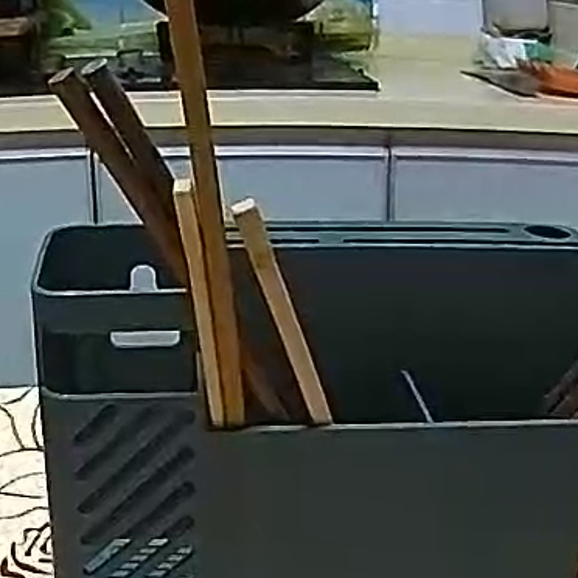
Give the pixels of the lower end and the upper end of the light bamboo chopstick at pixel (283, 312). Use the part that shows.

(323, 425) and (241, 200)

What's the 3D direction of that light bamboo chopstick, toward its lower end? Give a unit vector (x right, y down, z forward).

x=0.26, y=0.73, z=0.63

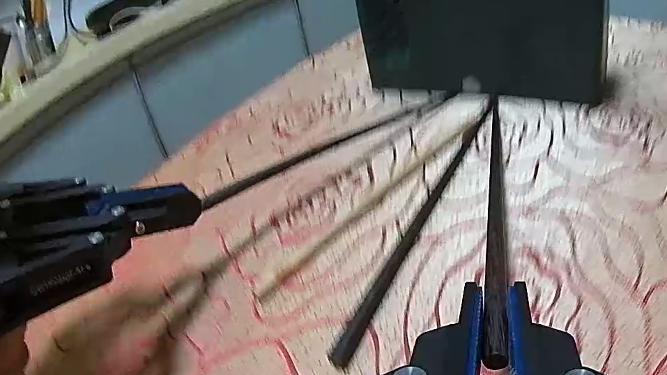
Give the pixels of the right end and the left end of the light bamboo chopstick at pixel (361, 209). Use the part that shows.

(471, 124) and (256, 297)

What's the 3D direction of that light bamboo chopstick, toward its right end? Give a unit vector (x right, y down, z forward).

x=0.74, y=-0.52, z=0.43

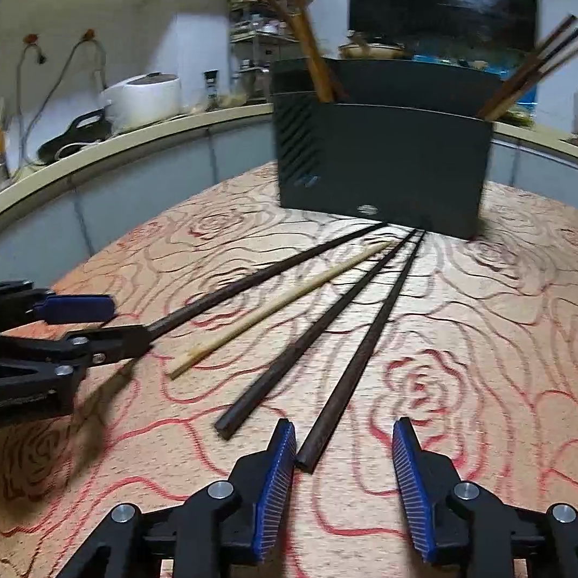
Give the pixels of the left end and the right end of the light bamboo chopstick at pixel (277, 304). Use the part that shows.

(167, 373) and (392, 240)

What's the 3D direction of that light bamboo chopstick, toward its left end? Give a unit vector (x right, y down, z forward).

x=-0.74, y=0.41, z=-0.53

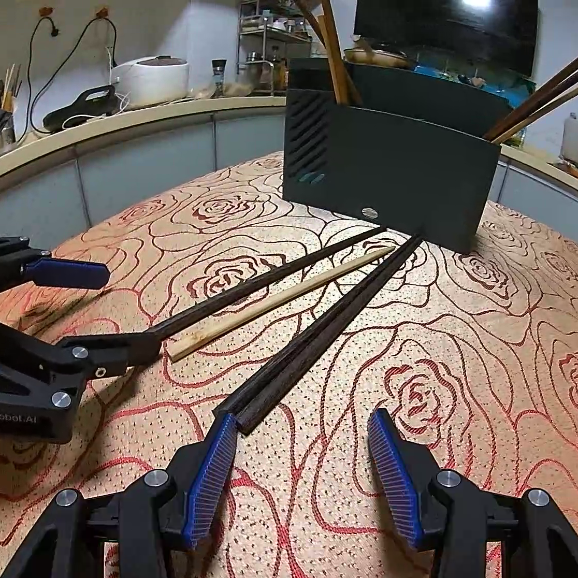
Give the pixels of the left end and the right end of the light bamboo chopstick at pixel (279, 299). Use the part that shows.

(168, 354) and (393, 247)

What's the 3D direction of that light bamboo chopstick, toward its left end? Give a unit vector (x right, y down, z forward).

x=-0.76, y=0.35, z=-0.54

